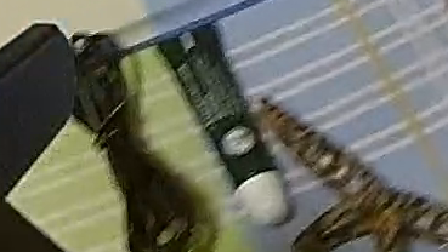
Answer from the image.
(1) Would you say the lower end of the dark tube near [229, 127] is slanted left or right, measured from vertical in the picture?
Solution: Right
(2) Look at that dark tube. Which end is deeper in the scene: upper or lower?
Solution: The upper end
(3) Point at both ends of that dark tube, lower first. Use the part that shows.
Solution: [278, 224] and [183, 29]
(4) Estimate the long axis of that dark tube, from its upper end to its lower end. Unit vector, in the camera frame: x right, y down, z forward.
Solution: (0.36, 0.78, -0.51)
